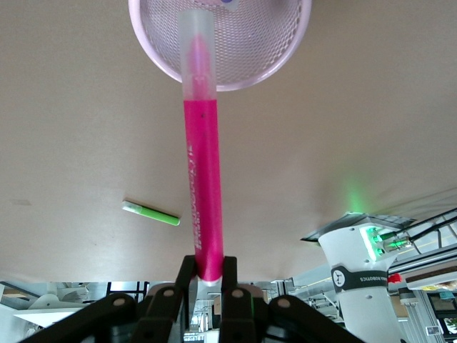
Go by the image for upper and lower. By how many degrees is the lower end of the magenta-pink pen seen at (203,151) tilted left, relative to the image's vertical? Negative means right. -3
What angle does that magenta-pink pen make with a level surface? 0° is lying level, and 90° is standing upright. 39°
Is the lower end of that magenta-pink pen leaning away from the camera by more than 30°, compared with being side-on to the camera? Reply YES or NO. NO
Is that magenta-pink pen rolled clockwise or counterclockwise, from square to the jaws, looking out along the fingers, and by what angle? Counterclockwise by 1°
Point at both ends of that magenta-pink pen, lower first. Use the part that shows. (210,283) and (195,9)
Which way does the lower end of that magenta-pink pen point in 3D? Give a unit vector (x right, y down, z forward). (0.02, 0.94, 0.33)
